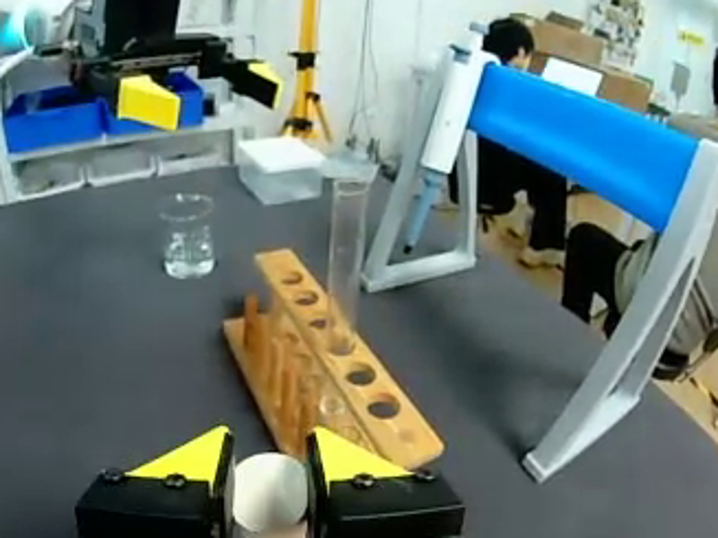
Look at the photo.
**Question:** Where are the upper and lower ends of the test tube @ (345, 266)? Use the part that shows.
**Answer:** (350, 178) and (338, 354)

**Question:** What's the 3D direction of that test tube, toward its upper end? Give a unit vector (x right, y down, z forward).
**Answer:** [0.07, -0.80, -0.59]

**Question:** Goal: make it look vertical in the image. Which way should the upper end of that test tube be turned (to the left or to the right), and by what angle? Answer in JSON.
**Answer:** {"turn": "left", "degrees": 4}

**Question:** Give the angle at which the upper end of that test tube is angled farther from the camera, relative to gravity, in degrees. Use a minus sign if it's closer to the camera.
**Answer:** -4

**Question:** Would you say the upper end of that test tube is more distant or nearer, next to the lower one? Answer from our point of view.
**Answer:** nearer

